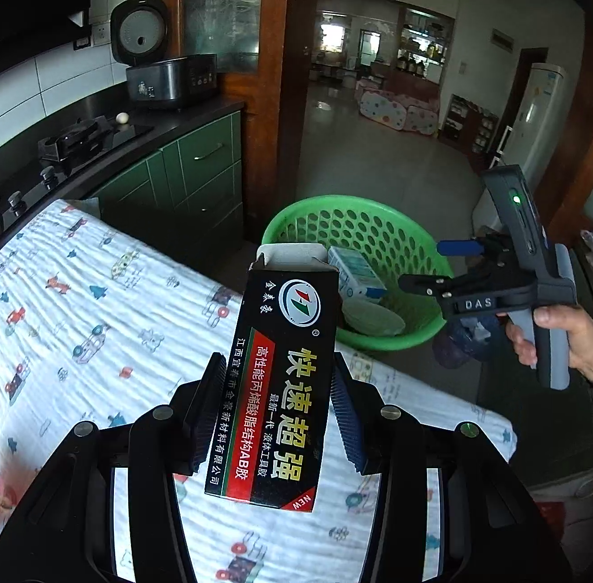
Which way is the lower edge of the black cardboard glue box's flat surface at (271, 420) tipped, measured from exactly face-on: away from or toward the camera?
Toward the camera
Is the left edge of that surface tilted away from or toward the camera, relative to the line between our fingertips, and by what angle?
Away from the camera by 1 degree
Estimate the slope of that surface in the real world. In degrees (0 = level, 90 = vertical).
3 degrees
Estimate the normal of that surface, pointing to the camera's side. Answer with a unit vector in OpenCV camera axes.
[0.05, -0.59, -0.81]
